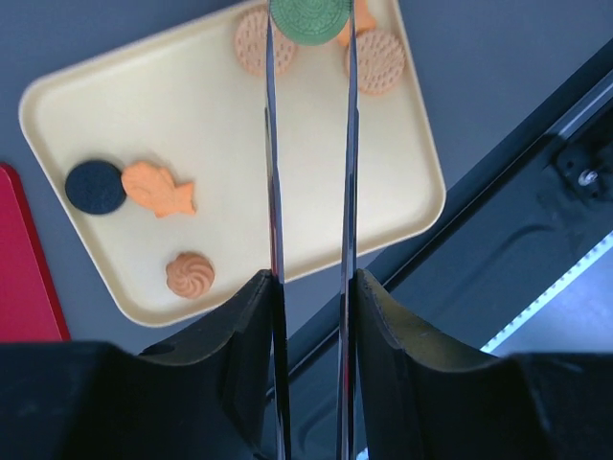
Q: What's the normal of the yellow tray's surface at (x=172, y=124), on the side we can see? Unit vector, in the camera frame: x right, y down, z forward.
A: x=0.06, y=0.27, z=-0.96
